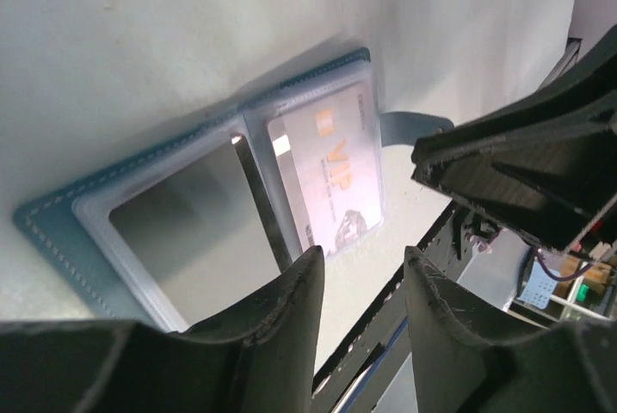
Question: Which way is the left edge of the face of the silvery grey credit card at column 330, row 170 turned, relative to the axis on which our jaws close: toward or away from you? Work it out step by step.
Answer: Normal (right, down, forward): [0.60, 0.38, -0.71]
Line between the fingertips: [0.99, -0.01, -0.16]
Result: toward

